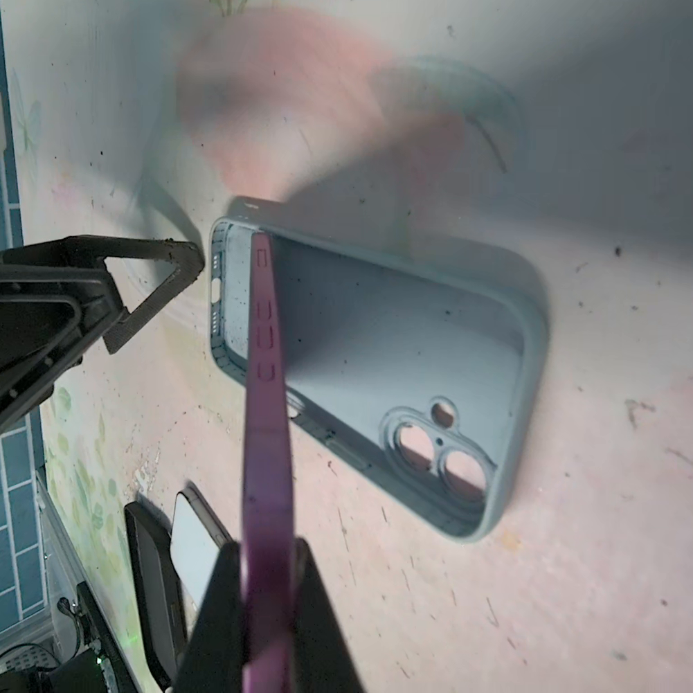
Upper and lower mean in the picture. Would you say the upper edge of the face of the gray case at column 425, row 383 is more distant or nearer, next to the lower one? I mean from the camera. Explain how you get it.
Normal (right, down, forward): [-0.65, 0.22, -0.73]
Result: nearer
